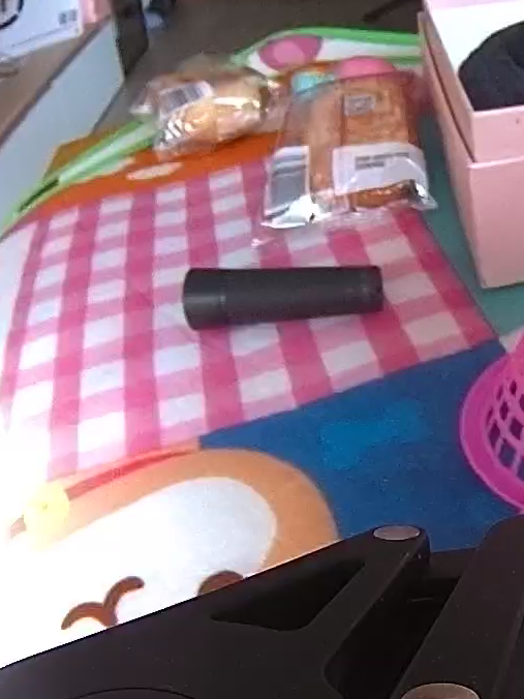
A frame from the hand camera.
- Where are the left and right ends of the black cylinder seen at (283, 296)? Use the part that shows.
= (181, 302) and (385, 289)
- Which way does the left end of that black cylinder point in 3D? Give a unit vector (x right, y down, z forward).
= (-0.97, 0.06, 0.23)
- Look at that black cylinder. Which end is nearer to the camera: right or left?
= right
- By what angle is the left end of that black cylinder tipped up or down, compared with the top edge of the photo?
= down by 4°
